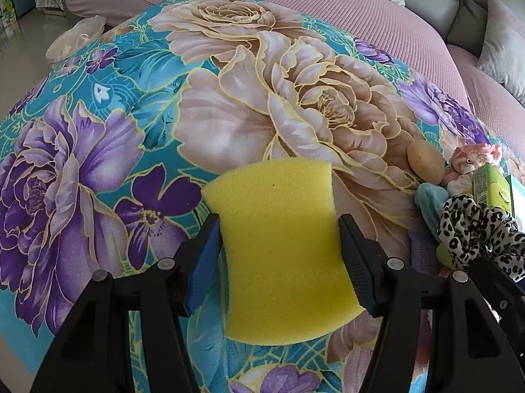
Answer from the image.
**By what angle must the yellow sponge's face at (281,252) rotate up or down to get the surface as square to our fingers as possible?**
turn it down by 42°

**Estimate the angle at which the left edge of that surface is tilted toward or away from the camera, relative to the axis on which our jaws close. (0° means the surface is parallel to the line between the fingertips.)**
toward by 2°

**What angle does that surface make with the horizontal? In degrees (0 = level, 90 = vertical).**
9°

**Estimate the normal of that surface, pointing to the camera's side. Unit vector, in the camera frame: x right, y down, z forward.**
x=-0.01, y=-0.30, z=-0.95

